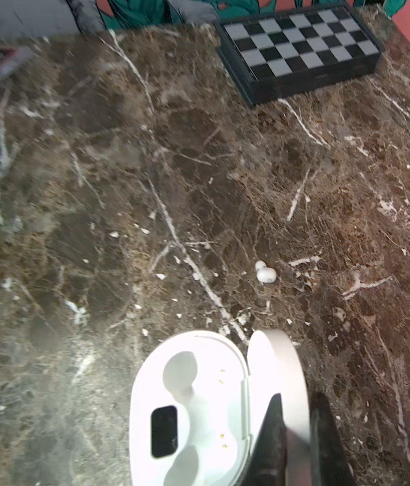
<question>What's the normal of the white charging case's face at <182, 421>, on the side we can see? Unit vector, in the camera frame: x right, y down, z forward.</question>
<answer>(0.13, -0.17, -0.98)</answer>
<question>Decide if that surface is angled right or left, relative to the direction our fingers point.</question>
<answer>Right.</answer>
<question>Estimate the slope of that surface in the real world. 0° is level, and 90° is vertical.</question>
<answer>20 degrees.</answer>
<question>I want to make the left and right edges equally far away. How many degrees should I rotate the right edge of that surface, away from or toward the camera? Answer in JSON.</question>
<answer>{"turn": "toward", "degrees": 5}</answer>
